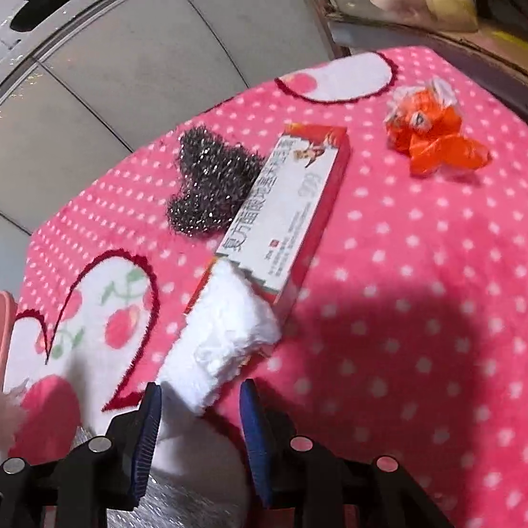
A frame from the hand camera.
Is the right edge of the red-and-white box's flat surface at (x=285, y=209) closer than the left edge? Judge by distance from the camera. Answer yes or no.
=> Yes
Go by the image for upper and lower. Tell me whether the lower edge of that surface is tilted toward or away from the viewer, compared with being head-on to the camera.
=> Toward
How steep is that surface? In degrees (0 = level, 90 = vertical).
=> 3 degrees
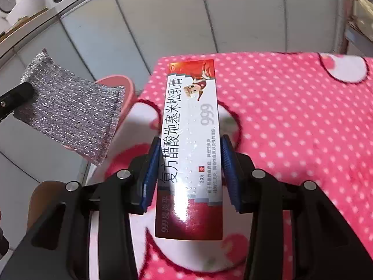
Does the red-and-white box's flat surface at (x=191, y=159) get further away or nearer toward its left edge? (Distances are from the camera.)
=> Further away
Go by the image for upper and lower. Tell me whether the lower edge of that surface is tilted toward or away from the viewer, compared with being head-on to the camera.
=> Toward
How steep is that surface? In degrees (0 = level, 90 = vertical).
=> 13 degrees
